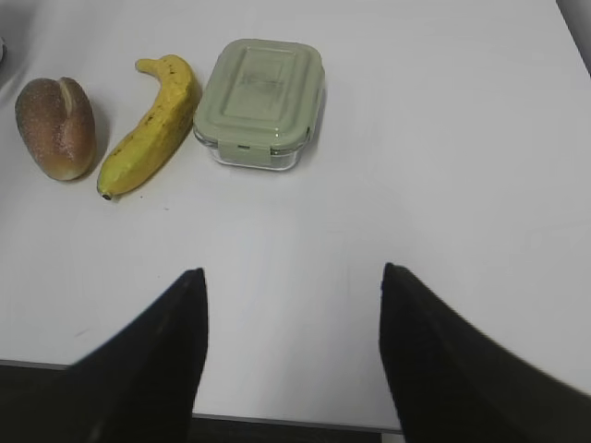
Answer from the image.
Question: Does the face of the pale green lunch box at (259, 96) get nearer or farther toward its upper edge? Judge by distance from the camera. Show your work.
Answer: Normal (right, down, forward): [0.00, -0.53, -0.85]
Result: farther

